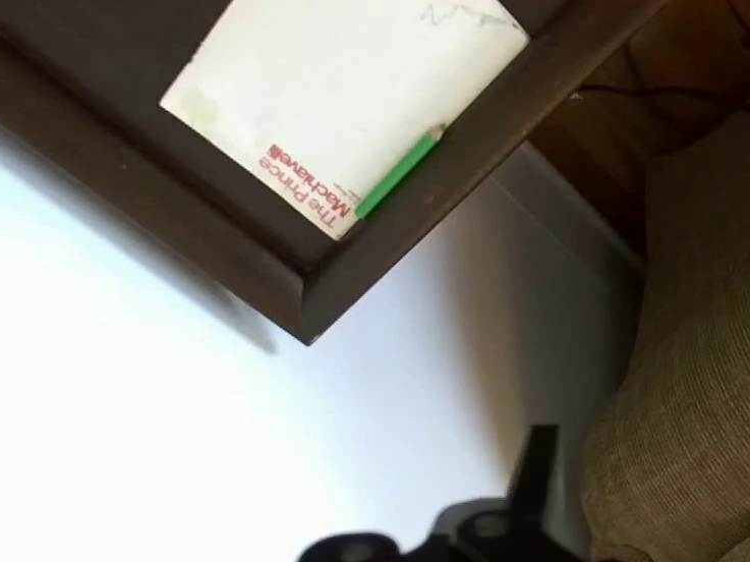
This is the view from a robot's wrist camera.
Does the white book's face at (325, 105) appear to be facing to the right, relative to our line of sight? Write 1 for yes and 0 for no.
0
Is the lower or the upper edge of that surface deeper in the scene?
Lower
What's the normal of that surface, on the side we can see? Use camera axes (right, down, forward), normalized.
(-0.30, 0.51, -0.81)
